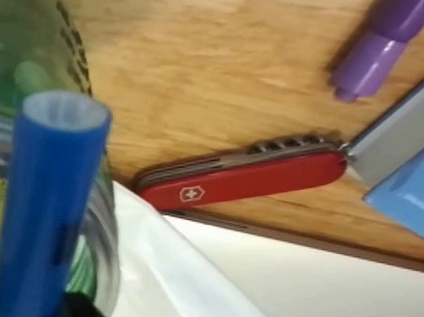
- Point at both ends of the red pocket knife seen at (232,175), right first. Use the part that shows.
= (345,153) and (135,194)
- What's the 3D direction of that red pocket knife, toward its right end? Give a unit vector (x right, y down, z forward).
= (0.96, -0.18, 0.20)
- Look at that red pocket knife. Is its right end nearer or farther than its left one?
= farther
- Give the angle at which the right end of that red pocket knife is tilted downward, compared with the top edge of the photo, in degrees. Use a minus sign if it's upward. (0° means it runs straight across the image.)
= -11
